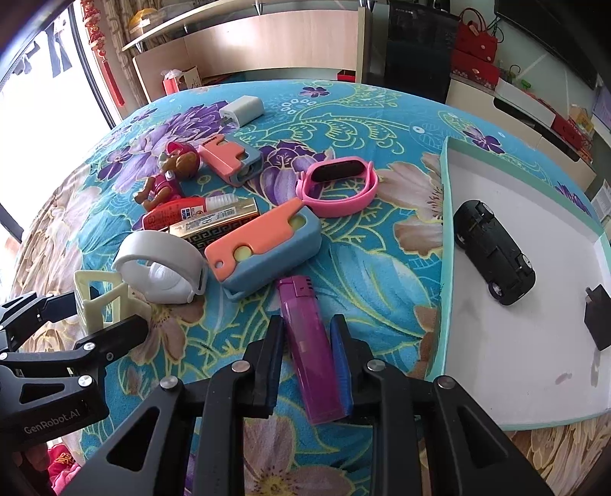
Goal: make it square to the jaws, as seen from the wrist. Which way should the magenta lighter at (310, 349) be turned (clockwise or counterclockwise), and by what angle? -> Turn it clockwise by 16 deg
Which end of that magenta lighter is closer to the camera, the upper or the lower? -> Lower
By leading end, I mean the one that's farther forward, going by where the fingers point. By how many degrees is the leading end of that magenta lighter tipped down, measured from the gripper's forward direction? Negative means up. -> -45
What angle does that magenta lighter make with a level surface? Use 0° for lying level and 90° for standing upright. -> 0 deg
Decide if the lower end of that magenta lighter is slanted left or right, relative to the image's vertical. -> Right
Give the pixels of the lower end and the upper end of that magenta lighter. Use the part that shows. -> (326, 422) and (295, 275)
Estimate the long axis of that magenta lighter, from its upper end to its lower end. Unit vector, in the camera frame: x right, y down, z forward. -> (0.20, 0.82, -0.54)
